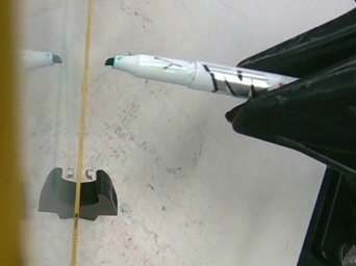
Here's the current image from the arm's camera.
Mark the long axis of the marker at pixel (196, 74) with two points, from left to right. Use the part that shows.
(105, 59) and (292, 91)
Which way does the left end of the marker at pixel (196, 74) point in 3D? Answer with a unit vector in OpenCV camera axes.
[-0.95, -0.17, -0.28]
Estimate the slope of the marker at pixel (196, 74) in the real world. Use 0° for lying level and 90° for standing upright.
22°
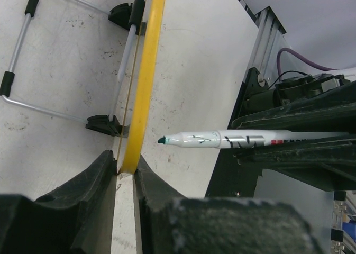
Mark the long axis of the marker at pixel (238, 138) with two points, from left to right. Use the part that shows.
(157, 141) and (348, 135)
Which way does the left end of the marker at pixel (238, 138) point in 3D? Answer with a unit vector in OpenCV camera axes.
[-0.93, 0.02, -0.36]
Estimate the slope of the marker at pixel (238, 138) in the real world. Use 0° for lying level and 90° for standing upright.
23°
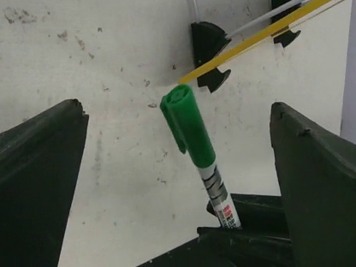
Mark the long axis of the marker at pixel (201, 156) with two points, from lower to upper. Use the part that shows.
(234, 230) and (171, 88)
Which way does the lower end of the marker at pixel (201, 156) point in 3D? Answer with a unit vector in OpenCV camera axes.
[0.32, 0.66, 0.68]
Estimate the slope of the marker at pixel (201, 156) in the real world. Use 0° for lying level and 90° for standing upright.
5°
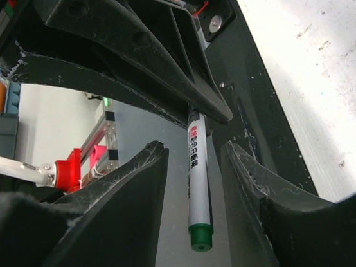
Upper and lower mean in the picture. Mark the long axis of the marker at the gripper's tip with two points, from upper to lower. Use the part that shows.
(195, 108) and (200, 251)
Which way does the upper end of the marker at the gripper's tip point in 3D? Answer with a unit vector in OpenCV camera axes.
[0.03, -0.61, 0.79]
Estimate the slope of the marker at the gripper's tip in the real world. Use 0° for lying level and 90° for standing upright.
24°
